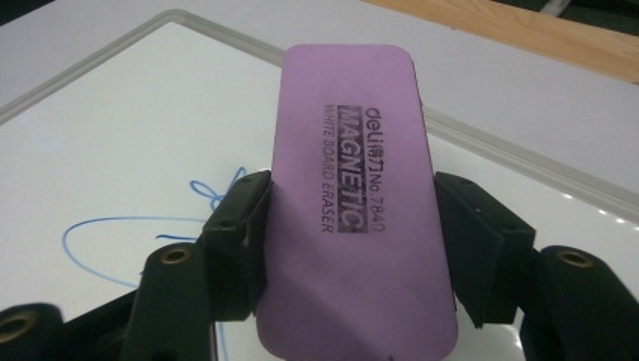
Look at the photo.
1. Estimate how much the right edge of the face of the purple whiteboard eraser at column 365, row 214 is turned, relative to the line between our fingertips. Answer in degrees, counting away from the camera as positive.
-3
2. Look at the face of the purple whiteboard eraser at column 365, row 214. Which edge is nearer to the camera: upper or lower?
the lower edge
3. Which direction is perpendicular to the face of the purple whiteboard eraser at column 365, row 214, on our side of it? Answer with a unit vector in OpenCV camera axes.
(-0.04, -0.42, -0.91)
